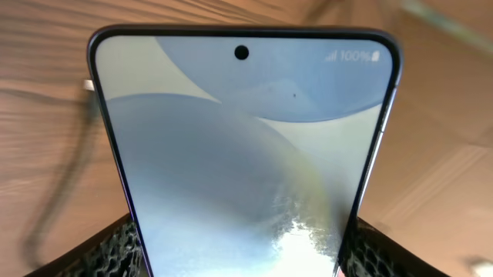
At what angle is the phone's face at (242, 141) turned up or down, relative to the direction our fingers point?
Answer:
down by 1 deg
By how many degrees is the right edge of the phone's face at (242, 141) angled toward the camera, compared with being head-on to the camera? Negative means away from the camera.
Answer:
3
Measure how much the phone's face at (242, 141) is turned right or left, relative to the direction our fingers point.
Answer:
left by 2 deg
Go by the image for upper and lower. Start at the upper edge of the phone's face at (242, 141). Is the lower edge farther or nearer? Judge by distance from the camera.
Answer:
farther
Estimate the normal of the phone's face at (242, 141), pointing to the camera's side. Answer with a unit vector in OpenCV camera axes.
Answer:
(-0.03, 0.45, -0.89)
